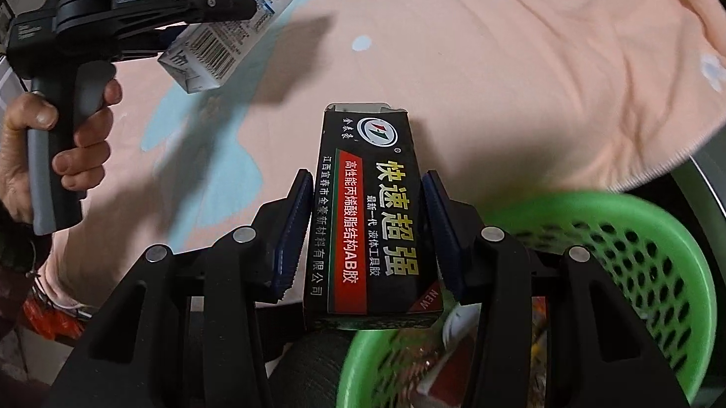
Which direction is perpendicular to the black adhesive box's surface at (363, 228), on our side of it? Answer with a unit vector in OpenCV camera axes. [0.10, -0.59, -0.80]
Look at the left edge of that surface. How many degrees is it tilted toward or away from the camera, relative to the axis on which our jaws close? Toward by 6°
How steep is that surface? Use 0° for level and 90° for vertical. 28°
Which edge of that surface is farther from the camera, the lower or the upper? Upper
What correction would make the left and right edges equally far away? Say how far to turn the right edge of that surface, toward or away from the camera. Turn it toward the camera by 7°
